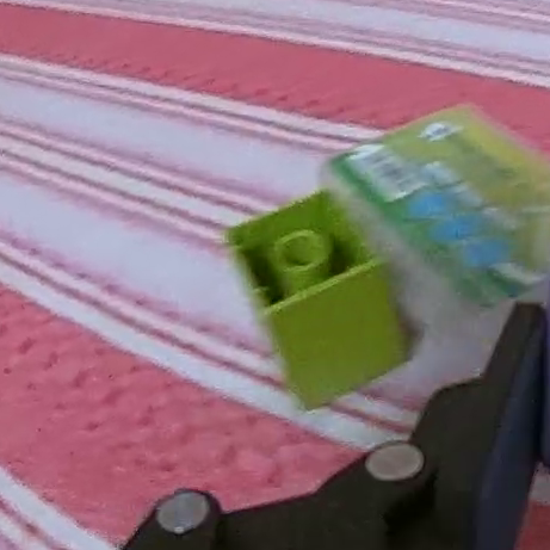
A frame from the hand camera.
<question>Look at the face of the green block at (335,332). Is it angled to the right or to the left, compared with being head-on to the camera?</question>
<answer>Right.</answer>
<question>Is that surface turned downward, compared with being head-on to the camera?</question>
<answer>Yes.</answer>
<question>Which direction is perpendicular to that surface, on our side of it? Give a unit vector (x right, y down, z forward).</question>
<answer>(0.31, 0.60, -0.73)</answer>
